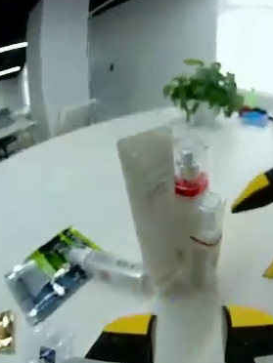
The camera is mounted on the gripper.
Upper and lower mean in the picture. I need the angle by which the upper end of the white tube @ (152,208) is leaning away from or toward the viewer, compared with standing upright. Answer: Away from the viewer by 2°
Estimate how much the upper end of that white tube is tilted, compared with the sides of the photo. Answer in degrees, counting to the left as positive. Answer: 7
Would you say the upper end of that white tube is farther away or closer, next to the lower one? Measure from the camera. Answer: Closer
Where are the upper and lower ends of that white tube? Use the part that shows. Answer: (144,129) and (164,286)
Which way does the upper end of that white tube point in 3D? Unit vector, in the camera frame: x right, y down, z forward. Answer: x=-0.13, y=-0.90, z=-0.42
